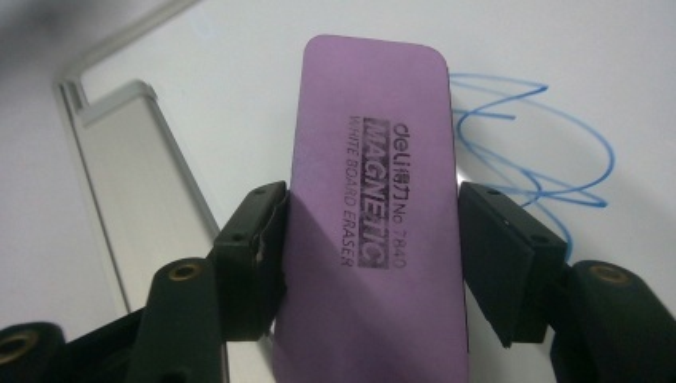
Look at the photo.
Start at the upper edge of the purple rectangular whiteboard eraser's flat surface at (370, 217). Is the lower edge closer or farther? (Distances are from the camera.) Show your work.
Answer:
Normal (right, down, forward): x=0.03, y=-0.30, z=-0.95
Result: Closer.
